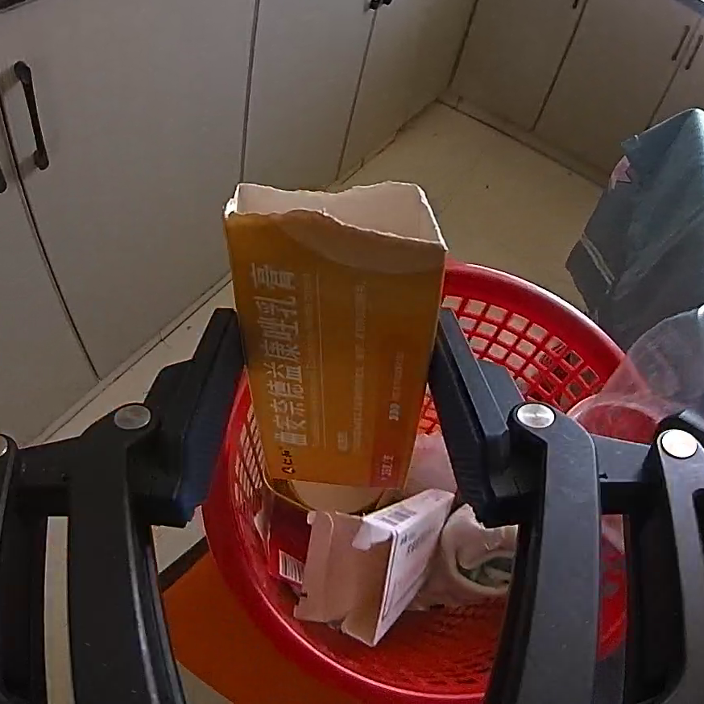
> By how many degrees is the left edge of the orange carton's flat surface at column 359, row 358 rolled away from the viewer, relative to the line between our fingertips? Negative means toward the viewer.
8
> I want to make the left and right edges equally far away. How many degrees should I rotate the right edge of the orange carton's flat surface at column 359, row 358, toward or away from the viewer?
turn it 8 degrees away from the viewer
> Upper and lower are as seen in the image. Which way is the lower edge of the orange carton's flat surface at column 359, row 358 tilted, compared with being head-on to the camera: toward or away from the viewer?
away from the viewer
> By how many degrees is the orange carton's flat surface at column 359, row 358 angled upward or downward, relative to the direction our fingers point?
11 degrees downward
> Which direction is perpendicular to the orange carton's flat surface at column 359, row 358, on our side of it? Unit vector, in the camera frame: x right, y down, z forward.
x=-0.10, y=0.70, z=-0.70
